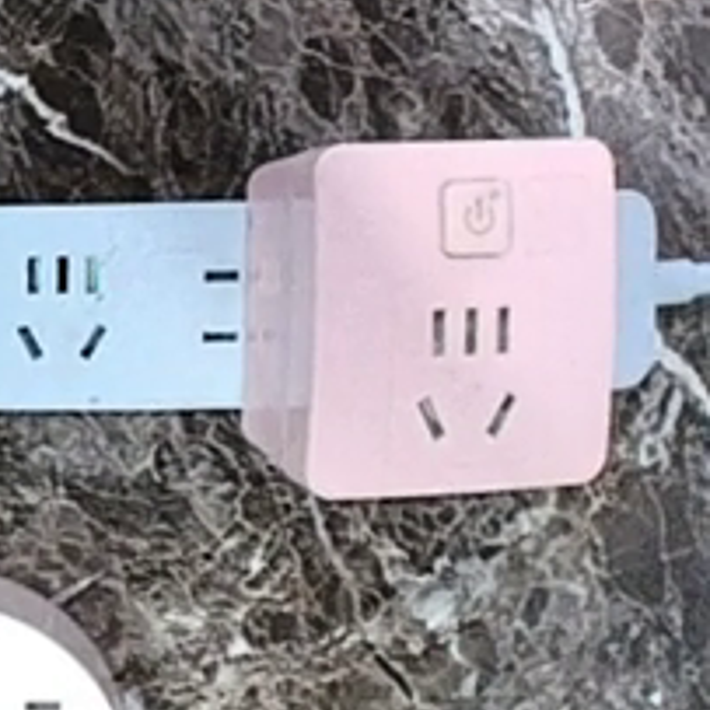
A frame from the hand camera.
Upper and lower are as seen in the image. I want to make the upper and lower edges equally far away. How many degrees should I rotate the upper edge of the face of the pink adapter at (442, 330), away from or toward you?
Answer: Turn it away from me by 5°
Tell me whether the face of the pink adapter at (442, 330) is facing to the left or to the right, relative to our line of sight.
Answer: To the right
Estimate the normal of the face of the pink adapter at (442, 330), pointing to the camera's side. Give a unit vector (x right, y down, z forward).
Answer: x=0.28, y=0.10, z=-0.95
